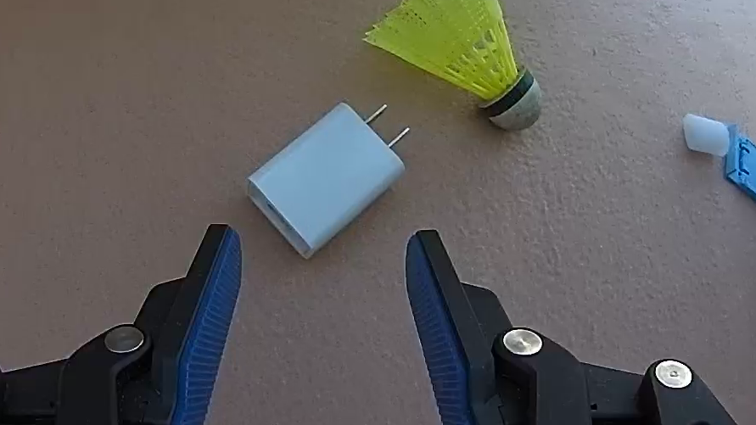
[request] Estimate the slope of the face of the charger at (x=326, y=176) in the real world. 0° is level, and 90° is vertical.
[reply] 2 degrees
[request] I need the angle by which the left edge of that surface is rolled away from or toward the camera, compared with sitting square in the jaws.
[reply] Toward by 9 degrees
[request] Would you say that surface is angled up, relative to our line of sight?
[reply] Yes
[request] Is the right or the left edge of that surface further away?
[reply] Right
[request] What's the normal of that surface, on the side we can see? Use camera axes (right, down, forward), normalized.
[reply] x=0.26, y=-0.22, z=-0.94
